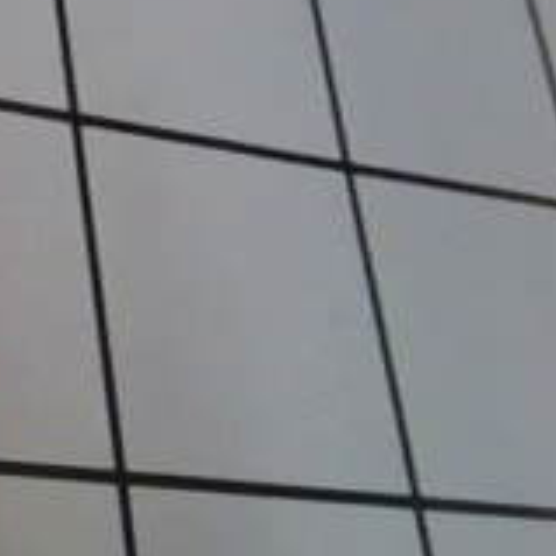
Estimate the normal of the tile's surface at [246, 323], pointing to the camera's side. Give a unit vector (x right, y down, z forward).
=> (0.71, -0.29, -0.64)
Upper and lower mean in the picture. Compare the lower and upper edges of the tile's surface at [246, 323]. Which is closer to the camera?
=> The lower edge
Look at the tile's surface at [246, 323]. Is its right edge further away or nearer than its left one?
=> Further away
